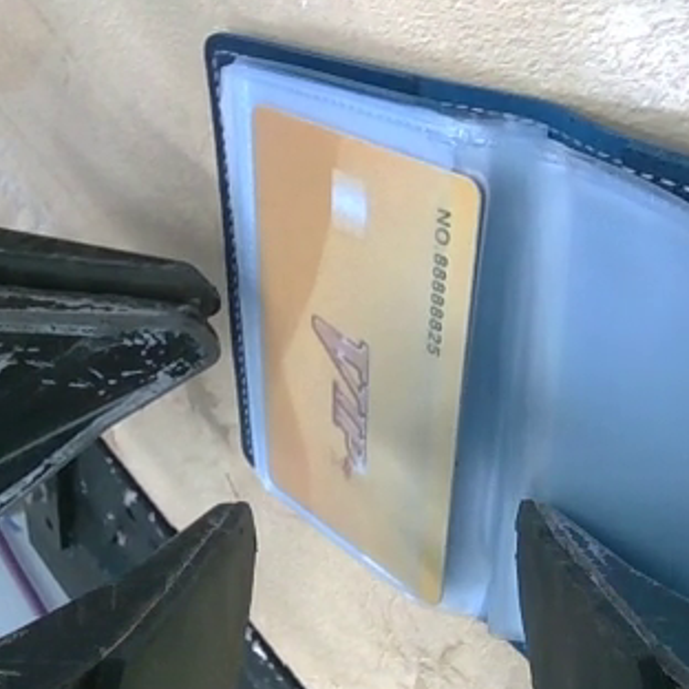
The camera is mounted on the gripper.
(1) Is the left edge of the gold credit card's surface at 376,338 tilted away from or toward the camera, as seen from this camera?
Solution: away
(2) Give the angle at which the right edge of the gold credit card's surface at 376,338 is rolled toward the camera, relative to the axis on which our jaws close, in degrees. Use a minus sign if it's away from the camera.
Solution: 46
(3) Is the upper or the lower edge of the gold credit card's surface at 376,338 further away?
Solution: lower
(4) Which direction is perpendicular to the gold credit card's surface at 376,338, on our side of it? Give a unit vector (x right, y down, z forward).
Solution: (-0.75, 0.31, -0.58)
